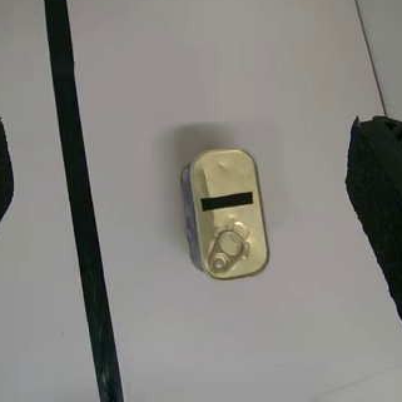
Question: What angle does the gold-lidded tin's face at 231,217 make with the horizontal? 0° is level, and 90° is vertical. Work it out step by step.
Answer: Normal (right, down, forward): (0.24, -0.06, -0.97)
Up: (0.26, -0.06, -0.96)
Result: 1°

